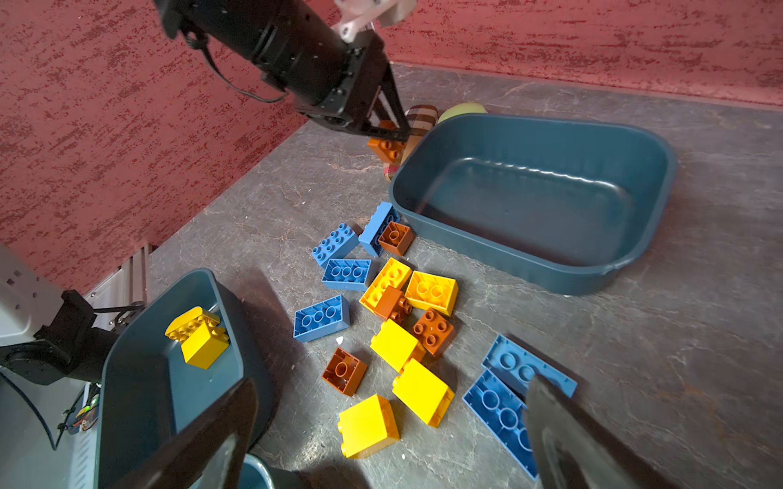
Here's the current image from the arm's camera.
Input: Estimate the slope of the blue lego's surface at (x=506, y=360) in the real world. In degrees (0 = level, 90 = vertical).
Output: 2°
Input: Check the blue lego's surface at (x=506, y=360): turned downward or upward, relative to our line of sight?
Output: Up
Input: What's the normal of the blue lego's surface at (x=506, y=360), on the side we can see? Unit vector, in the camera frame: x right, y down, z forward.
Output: [-0.31, -0.58, -0.76]
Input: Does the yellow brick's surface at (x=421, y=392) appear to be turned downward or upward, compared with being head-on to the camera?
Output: Up
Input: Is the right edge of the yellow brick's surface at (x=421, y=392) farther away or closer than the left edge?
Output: Closer
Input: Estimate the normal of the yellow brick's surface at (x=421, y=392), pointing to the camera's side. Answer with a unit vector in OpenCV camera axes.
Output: [-0.34, -0.57, -0.75]
